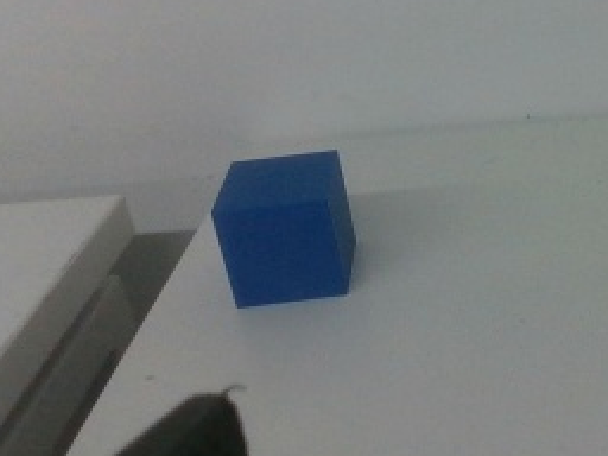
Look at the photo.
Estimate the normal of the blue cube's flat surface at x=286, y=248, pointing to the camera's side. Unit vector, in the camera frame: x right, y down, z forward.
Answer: x=-0.07, y=0.53, z=-0.84
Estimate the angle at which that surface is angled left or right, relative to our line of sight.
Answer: Left by 6 degrees
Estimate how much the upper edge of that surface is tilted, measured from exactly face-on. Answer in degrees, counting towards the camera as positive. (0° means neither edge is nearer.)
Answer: 34
